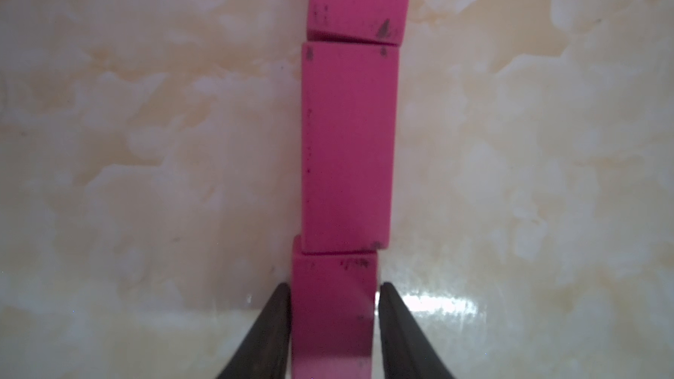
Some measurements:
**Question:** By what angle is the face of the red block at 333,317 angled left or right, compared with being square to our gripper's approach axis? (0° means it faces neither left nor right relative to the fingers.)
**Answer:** 3° right

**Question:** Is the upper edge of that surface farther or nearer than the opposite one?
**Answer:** nearer

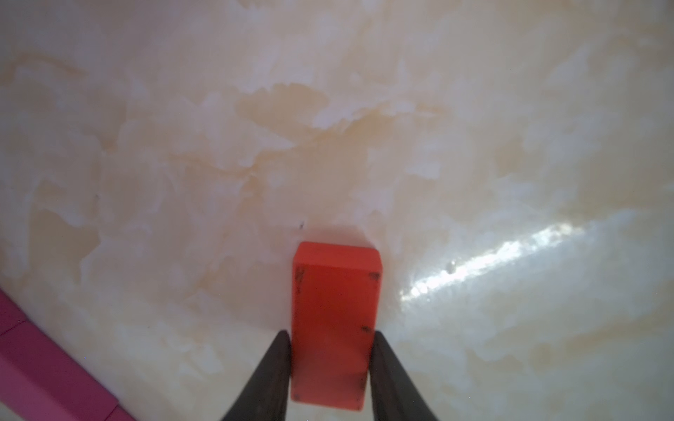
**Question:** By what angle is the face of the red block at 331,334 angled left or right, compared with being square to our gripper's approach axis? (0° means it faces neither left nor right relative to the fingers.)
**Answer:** 4° left

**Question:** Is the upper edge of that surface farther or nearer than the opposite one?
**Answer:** nearer

